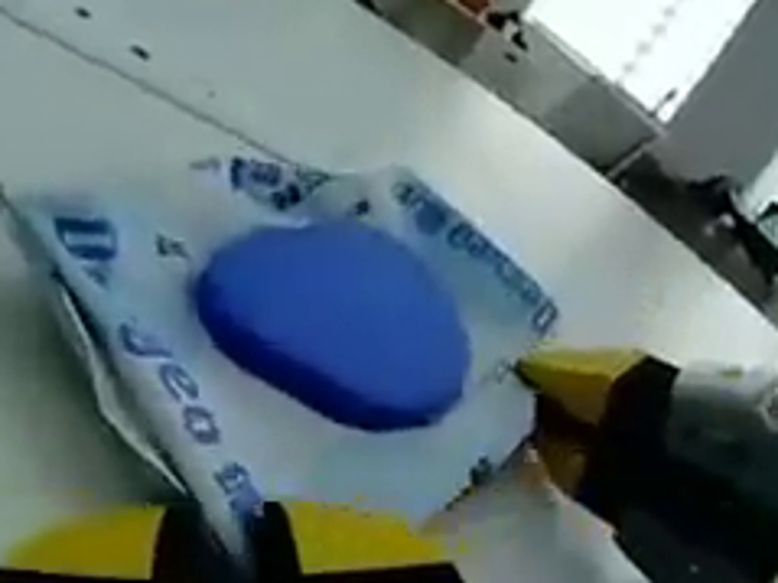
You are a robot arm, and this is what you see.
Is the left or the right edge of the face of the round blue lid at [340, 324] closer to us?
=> left
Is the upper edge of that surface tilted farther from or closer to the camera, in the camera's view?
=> farther
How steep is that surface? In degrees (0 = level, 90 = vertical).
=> 7 deg
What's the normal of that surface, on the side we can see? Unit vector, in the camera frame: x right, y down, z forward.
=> [0.55, -0.66, -0.52]
